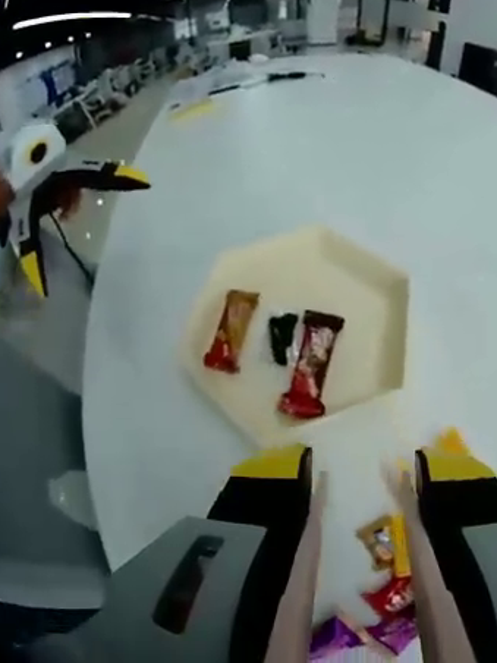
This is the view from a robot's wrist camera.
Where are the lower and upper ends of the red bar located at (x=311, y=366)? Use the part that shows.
(x=298, y=419) and (x=325, y=313)
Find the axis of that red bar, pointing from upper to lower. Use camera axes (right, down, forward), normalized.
x=-0.33, y=0.85, z=-0.40
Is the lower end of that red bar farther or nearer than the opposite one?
nearer
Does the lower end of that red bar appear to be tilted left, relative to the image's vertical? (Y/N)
Y
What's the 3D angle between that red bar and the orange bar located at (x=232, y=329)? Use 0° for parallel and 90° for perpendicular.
7 deg
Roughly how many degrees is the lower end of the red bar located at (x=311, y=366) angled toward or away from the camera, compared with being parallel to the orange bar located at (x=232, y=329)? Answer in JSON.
{"direction": "away", "degrees": 5}
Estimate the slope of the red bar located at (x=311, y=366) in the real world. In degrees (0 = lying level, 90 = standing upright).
2 deg
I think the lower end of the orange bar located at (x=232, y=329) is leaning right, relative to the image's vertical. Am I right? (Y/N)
N
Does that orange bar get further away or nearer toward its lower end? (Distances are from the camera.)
nearer
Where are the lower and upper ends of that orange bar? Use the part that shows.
(x=219, y=370) and (x=246, y=288)
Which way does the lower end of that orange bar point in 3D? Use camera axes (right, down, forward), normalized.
x=-0.26, y=0.83, z=-0.49
